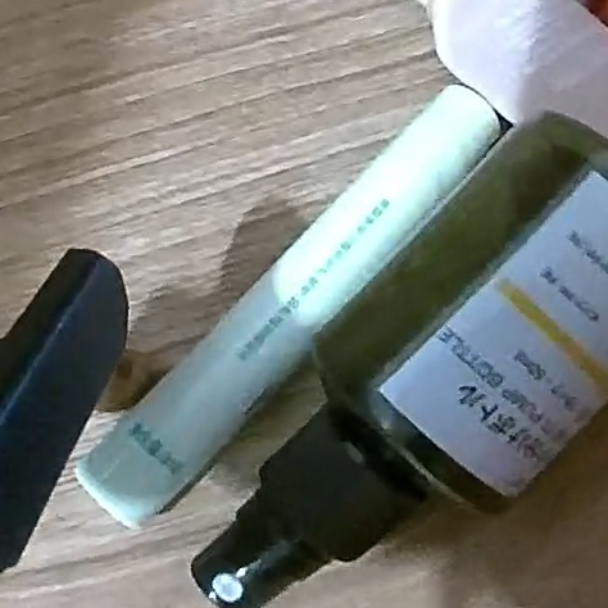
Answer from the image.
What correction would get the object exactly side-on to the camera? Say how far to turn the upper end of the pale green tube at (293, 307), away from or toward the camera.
Turn it 13° toward the camera
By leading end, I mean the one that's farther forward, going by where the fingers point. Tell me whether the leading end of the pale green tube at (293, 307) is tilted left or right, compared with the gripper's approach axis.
Right
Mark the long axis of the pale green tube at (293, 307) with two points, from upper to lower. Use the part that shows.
(481, 98) and (103, 508)
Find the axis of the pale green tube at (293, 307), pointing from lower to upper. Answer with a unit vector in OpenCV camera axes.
(0.65, -0.73, 0.21)
